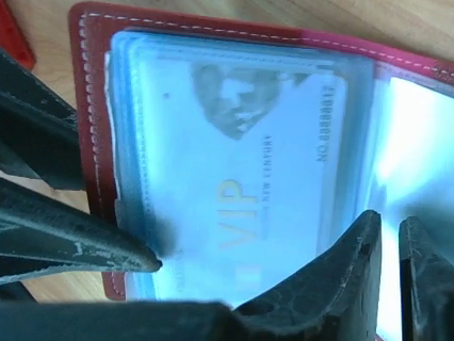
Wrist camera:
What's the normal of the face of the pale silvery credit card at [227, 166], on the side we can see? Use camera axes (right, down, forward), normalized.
x=-0.16, y=0.48, z=-0.87
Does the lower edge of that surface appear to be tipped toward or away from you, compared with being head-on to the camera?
away
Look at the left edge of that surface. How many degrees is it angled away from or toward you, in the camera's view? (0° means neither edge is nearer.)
10° away
